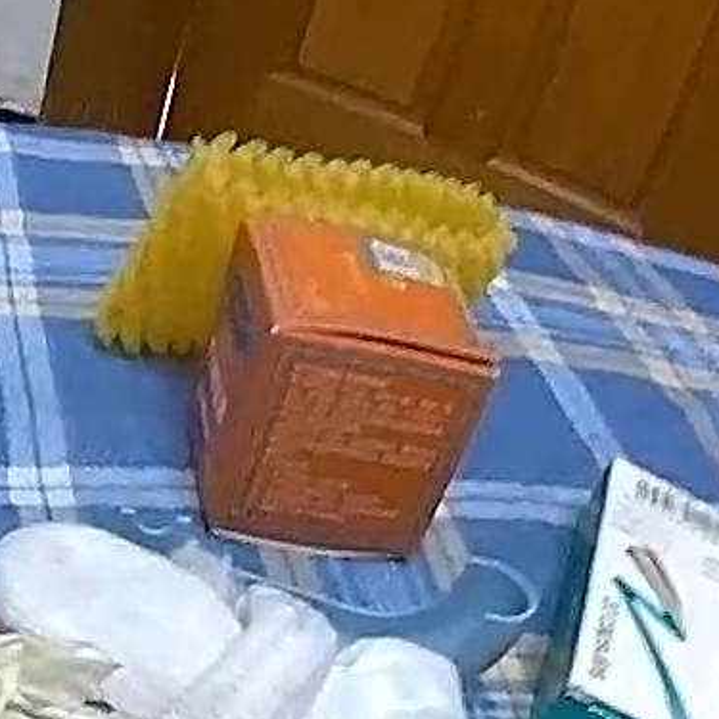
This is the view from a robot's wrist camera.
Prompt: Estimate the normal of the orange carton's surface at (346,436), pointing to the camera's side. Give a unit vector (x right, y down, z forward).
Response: x=0.18, y=0.55, z=-0.82

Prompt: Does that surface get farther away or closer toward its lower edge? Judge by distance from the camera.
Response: farther away

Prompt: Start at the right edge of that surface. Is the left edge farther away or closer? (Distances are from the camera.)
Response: closer

